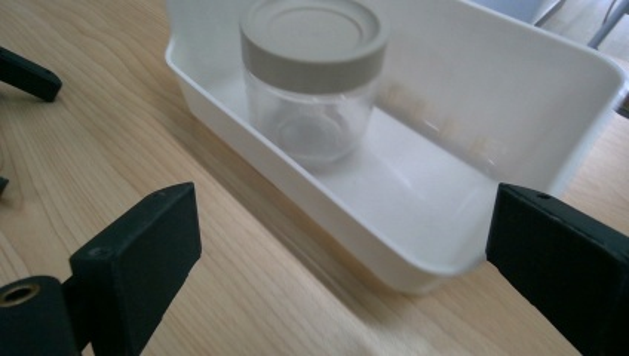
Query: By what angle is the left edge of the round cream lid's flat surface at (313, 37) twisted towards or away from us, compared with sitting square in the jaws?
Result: 4° towards
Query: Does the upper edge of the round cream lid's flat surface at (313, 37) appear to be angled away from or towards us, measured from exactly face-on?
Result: away
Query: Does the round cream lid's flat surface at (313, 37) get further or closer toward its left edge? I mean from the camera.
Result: closer
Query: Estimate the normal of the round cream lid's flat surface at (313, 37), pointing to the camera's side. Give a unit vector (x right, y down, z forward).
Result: (0.07, -0.62, -0.78)
